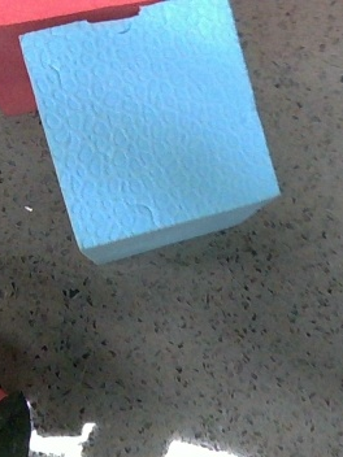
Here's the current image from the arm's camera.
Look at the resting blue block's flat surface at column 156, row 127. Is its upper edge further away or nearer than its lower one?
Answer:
further away
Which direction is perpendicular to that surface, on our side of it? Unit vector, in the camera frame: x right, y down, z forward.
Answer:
x=0.08, y=-0.15, z=-0.98
